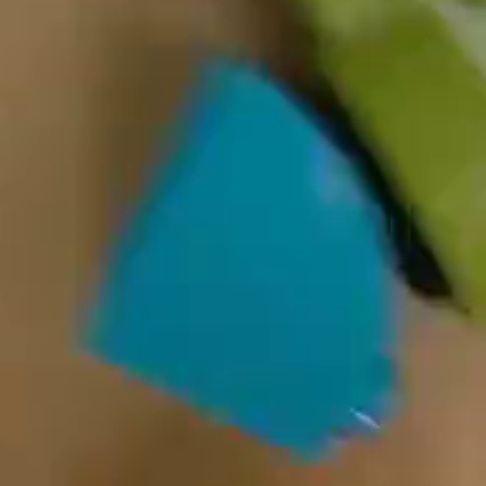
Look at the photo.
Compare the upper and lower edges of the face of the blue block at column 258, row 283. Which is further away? lower
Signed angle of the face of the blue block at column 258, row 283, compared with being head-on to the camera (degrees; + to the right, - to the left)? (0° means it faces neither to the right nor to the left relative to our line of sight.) 3
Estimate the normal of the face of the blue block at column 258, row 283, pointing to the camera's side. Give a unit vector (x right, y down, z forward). (0.05, 0.23, -0.97)
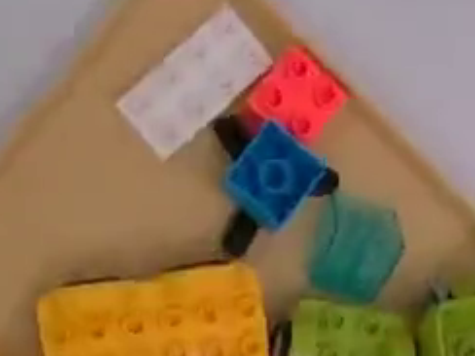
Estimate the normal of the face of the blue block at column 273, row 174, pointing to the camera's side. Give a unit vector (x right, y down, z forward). (0.14, -0.01, -0.99)
